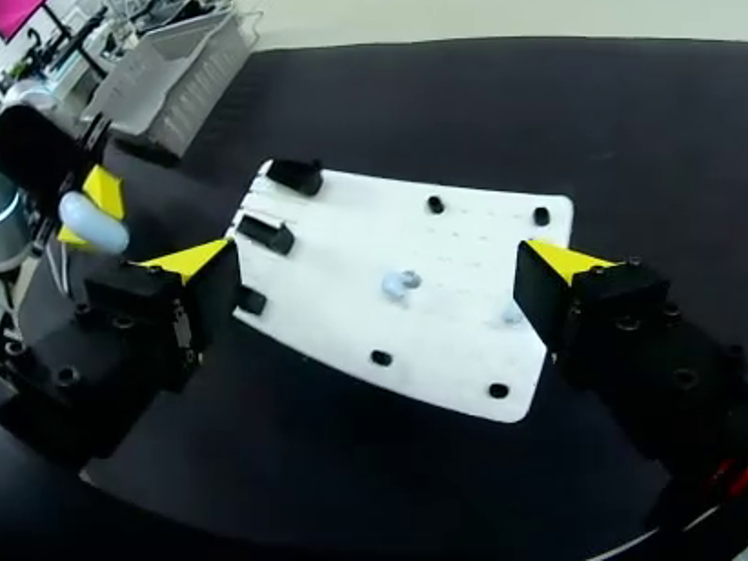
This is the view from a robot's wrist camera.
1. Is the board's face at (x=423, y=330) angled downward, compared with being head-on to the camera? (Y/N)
N
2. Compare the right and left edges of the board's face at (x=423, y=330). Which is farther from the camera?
the left edge
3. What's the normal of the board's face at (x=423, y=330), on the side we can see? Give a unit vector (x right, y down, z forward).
(-0.39, -0.30, -0.87)
